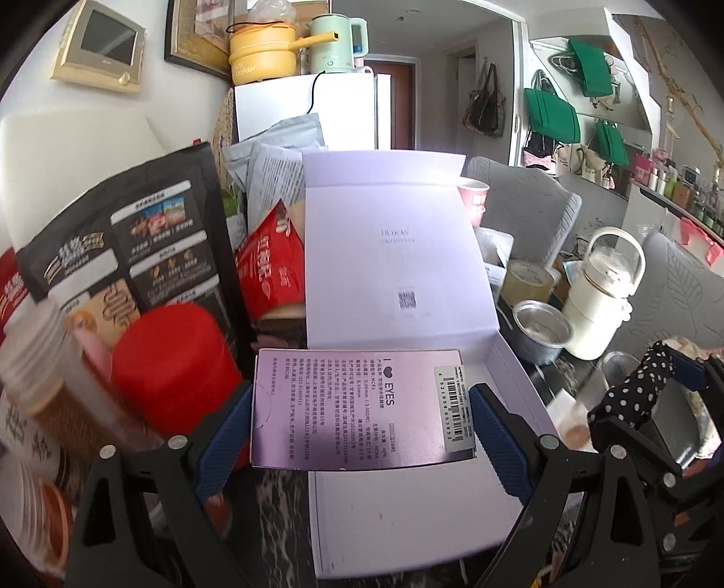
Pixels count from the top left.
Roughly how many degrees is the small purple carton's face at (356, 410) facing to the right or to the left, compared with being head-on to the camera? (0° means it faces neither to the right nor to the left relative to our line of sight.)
4° right
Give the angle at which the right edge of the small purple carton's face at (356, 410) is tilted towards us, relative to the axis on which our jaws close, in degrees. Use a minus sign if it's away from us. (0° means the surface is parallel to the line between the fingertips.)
-4
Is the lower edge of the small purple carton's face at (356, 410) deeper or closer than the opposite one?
closer
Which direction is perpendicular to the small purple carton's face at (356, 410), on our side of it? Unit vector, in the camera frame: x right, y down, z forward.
[0.09, -0.55, -0.83]
